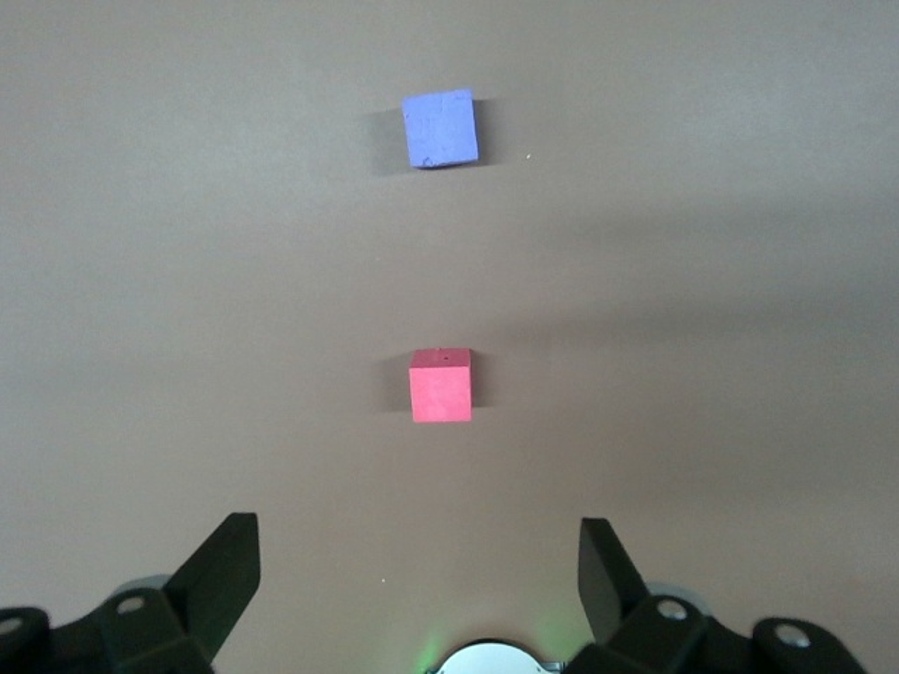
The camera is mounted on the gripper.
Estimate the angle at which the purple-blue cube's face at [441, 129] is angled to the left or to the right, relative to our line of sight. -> 2° left
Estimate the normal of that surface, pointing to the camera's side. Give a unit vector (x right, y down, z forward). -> [-0.03, 0.25, -0.97]
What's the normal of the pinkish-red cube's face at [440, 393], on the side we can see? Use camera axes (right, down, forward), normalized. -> [-0.05, 0.28, -0.96]
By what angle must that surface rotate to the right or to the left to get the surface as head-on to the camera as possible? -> turn it 4° right
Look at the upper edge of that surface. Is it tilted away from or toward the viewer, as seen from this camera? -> toward
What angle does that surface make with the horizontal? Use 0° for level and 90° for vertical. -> 1°
